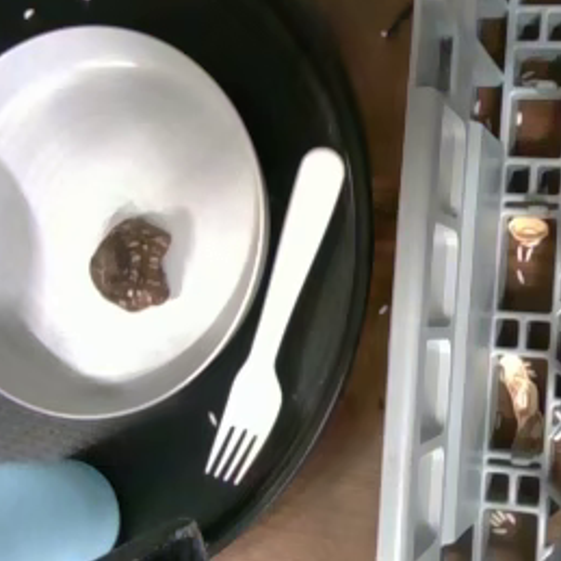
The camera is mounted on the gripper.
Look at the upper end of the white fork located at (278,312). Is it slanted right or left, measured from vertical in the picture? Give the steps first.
Ends: upper (326,149); lower (229,482)
Result: right
